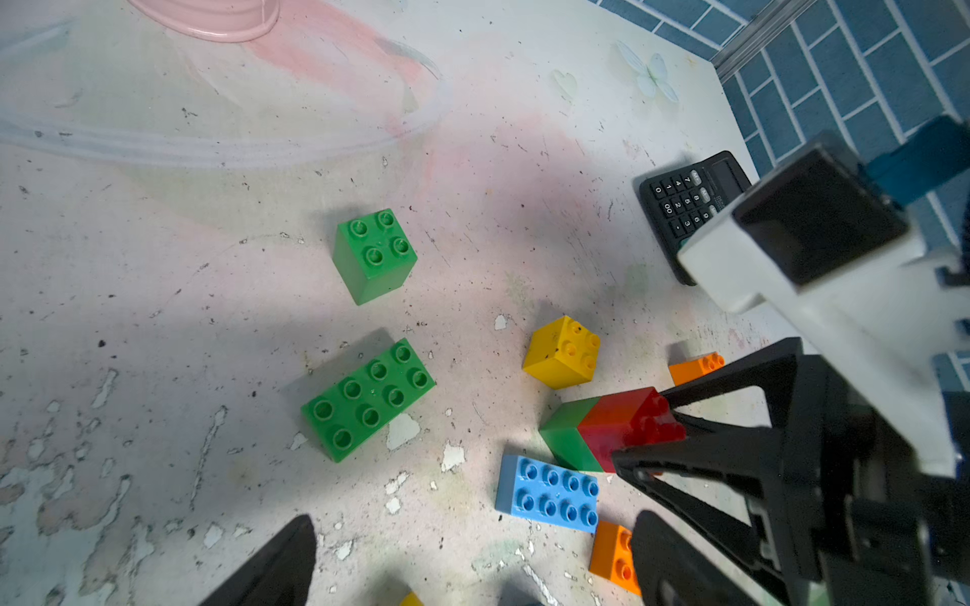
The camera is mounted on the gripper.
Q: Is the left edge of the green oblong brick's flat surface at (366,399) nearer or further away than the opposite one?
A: Nearer.
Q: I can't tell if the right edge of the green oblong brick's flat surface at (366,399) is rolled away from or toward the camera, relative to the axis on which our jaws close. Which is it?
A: Away.
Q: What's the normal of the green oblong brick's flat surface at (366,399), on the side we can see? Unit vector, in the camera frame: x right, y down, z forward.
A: (0.46, -0.33, -0.82)
